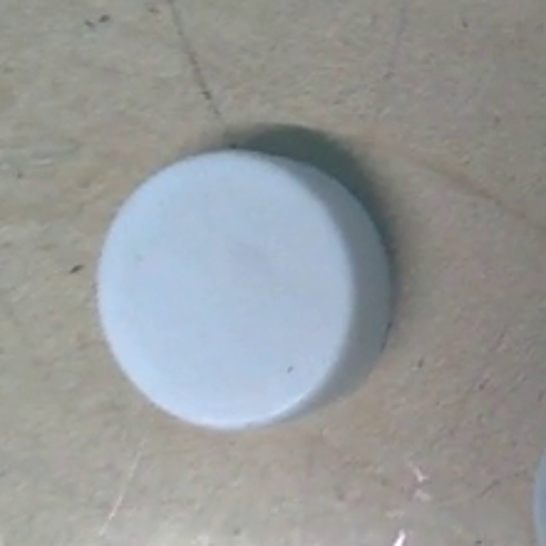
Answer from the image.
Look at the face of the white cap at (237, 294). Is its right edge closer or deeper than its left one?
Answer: closer
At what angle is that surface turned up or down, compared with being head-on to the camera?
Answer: 1° down
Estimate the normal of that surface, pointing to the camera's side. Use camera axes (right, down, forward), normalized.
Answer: x=-0.44, y=-0.01, z=-0.90
